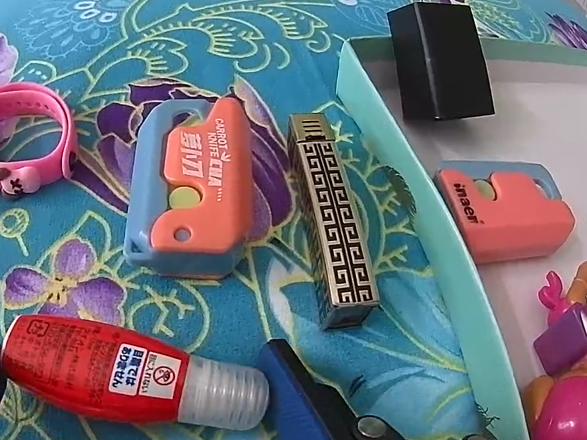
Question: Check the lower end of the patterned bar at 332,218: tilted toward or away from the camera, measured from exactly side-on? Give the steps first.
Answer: Ends: lower 355,325; upper 300,113
Axis, upper to lower (right, down, forward): x=0.17, y=0.83, z=-0.53
Result: toward the camera

